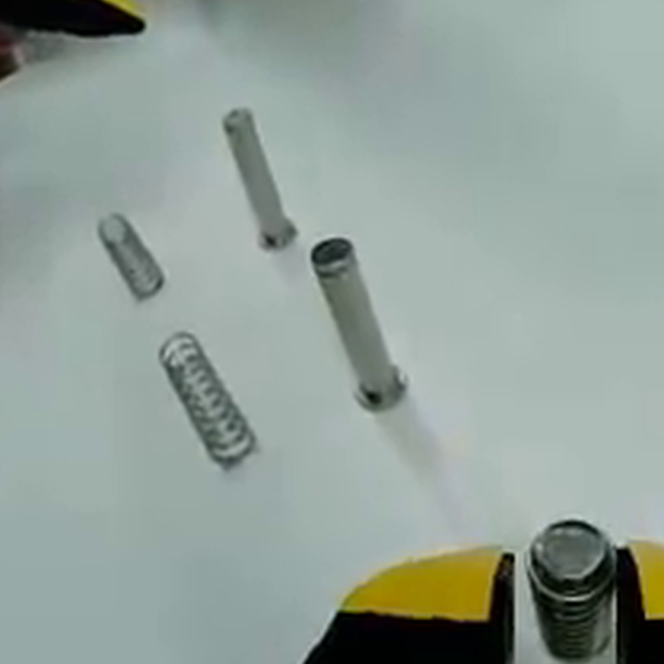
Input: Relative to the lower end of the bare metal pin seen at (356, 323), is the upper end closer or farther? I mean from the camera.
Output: Closer.
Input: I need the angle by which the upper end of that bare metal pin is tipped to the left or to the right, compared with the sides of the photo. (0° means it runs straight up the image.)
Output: To the left by 20°.
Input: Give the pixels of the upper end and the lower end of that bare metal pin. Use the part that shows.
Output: (327, 239) and (388, 407)
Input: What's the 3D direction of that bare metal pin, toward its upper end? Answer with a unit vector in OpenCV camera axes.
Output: (-0.27, -0.65, -0.71)
